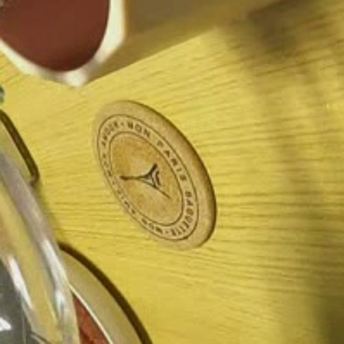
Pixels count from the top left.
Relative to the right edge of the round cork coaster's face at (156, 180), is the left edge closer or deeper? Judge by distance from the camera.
Deeper
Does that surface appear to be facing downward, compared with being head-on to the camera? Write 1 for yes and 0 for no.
1
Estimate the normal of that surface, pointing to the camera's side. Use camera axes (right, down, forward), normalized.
(-0.74, 0.46, -0.50)
